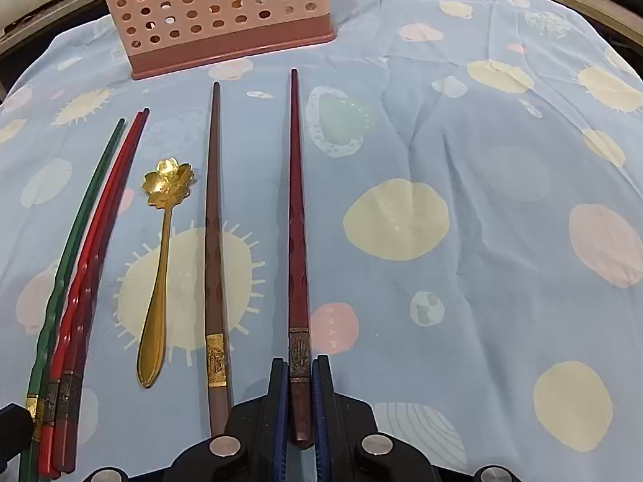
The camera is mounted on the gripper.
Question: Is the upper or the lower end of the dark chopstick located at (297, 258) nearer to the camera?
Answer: Lower.

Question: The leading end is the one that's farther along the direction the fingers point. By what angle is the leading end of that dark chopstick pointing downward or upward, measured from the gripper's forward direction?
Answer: 41 degrees up.

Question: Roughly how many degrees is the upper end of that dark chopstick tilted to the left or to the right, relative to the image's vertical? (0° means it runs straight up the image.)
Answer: 1 degree left.

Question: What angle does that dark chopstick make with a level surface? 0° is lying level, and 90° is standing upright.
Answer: 1 degree.

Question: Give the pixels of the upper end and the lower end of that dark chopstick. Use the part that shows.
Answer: (294, 69) and (301, 448)

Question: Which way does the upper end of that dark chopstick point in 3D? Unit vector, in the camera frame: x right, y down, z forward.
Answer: (-0.05, -0.77, 0.64)

